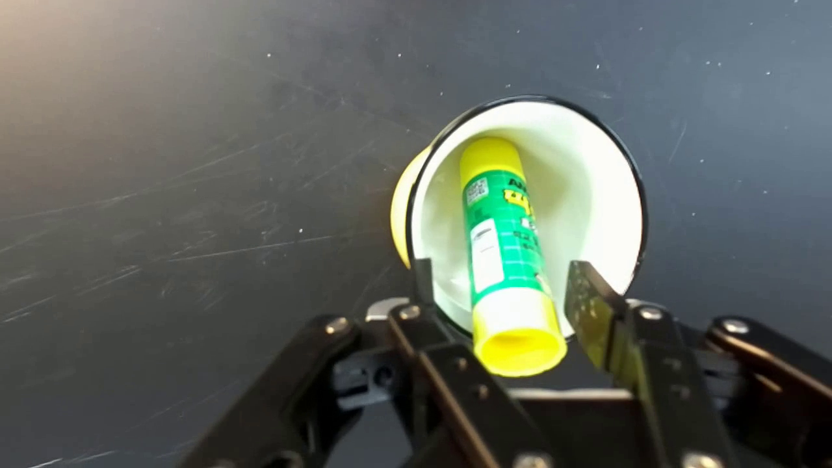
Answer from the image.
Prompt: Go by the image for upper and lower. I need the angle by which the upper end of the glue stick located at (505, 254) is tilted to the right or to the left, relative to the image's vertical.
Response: 10 degrees left

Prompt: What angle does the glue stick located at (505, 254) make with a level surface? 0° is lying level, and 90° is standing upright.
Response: 50 degrees

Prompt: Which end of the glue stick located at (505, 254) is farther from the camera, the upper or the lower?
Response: Upper

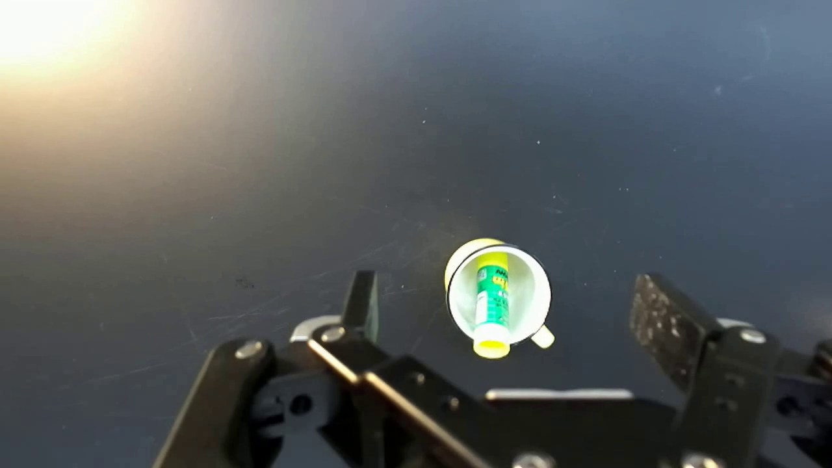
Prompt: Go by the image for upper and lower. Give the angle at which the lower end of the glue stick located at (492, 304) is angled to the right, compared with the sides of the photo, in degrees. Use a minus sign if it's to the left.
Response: 0

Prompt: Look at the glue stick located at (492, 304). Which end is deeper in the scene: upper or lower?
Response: Upper

